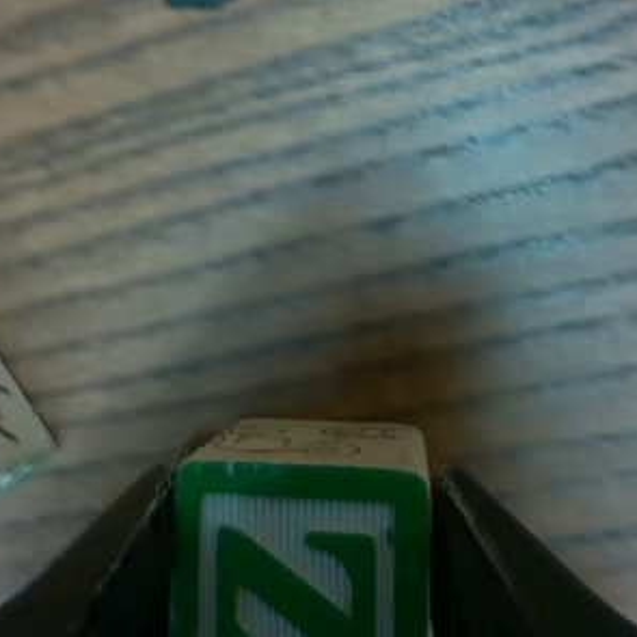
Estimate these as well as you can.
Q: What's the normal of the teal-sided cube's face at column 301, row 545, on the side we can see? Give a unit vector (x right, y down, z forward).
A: (-0.06, 0.02, -1.00)
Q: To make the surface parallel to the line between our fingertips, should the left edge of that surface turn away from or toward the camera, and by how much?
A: turn it toward the camera by 4 deg
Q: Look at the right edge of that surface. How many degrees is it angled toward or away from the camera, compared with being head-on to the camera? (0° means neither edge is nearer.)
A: toward the camera by 5 deg
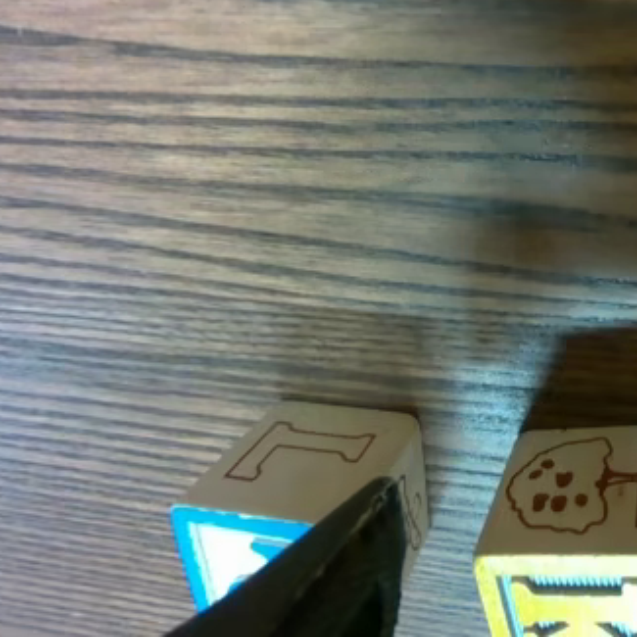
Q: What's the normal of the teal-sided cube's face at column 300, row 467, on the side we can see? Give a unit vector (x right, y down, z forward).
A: (-0.13, -0.90, -0.41)
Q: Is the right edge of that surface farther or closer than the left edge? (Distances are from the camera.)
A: closer
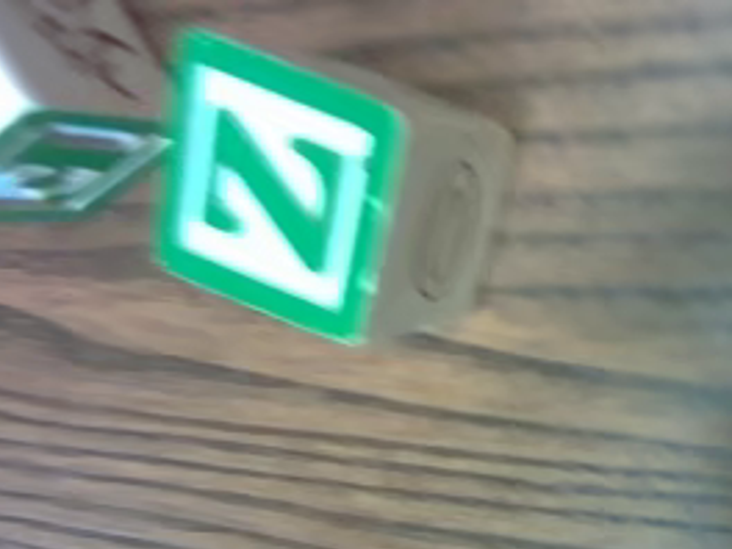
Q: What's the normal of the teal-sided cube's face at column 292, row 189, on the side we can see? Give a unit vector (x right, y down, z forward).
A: (-0.54, 0.09, -0.83)
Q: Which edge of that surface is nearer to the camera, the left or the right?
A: the right edge
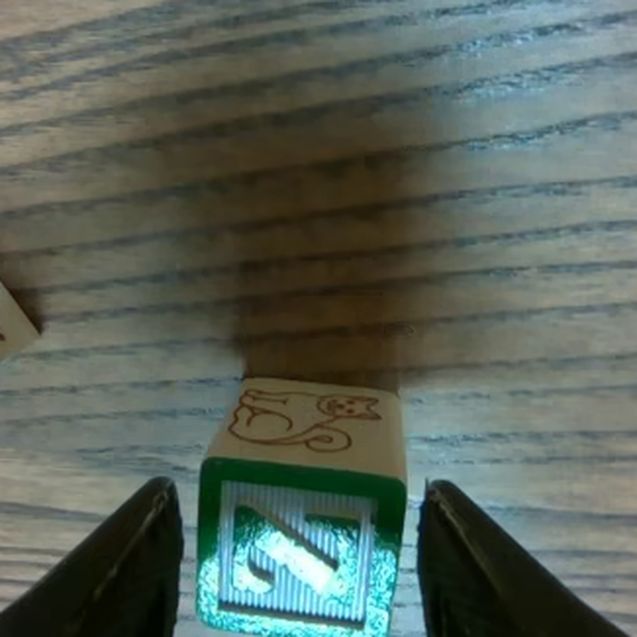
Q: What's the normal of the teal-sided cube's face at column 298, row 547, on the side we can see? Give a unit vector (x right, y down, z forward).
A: (-0.06, 0.19, -0.98)
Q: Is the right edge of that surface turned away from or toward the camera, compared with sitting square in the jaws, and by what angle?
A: toward the camera by 5 deg
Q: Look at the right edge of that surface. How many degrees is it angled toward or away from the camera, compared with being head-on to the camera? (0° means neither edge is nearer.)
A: toward the camera by 6 deg
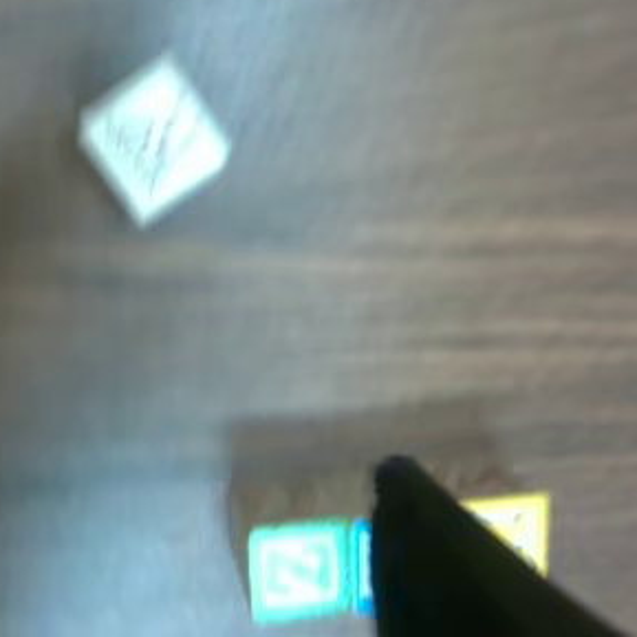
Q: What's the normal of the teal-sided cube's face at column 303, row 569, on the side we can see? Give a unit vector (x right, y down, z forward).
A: (0.26, 0.23, -0.94)
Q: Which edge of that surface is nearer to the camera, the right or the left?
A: the left edge
